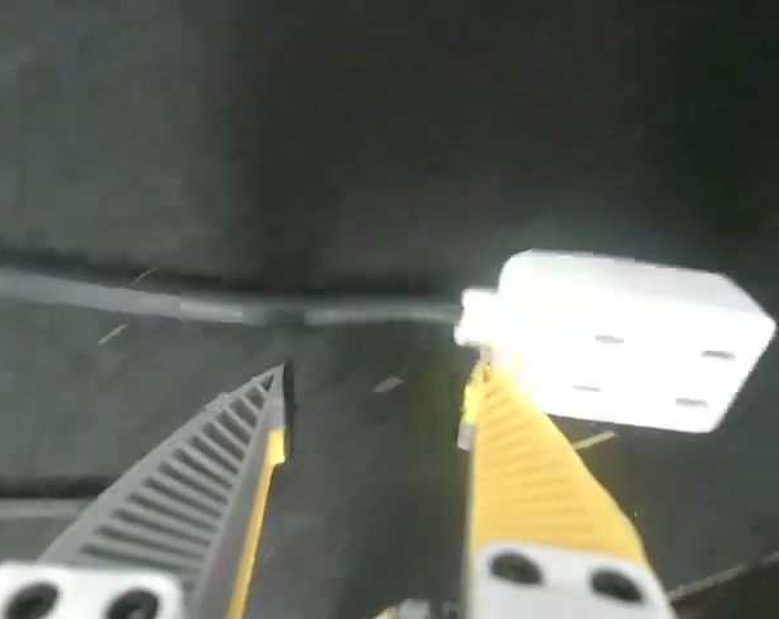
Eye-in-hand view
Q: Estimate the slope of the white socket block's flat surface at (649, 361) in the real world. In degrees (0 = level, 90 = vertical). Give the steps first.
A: Normal (right, down, forward): (-0.06, 0.52, -0.85)
Up: (0.08, 0.49, -0.87)
Result: 8°
